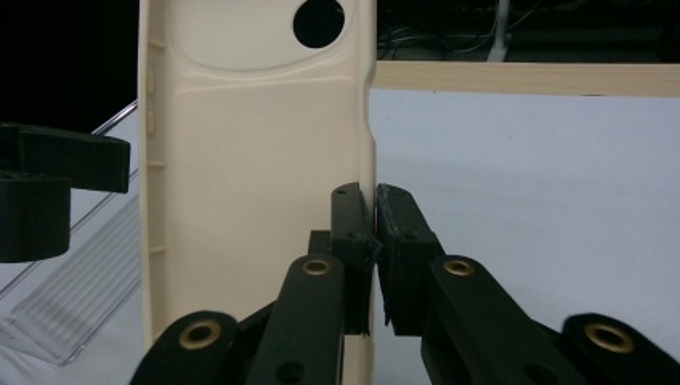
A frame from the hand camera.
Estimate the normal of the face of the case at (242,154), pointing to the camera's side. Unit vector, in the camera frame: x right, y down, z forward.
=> [-0.22, -0.01, -0.98]
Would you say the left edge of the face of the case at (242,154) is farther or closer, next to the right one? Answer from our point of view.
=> farther
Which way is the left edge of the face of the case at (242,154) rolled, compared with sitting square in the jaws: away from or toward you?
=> away
